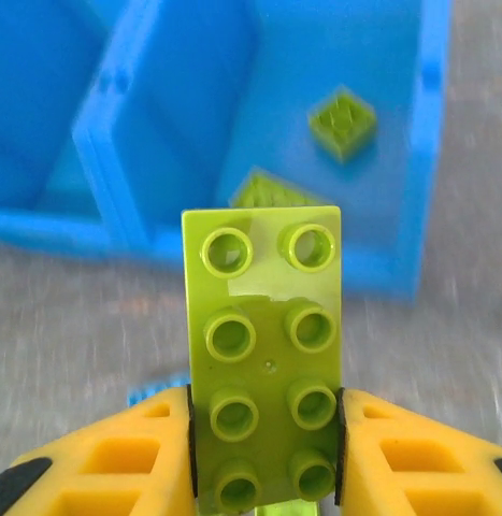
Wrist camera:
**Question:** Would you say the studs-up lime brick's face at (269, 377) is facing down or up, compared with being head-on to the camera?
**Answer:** down

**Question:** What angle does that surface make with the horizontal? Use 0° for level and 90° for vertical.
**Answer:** 34 deg

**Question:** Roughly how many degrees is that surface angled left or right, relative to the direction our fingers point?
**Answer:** right by 10 deg

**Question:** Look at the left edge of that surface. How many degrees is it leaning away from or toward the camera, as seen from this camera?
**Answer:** toward by 10 deg

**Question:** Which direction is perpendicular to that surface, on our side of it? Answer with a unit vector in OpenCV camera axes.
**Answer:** x=0.11, y=0.08, z=-0.99

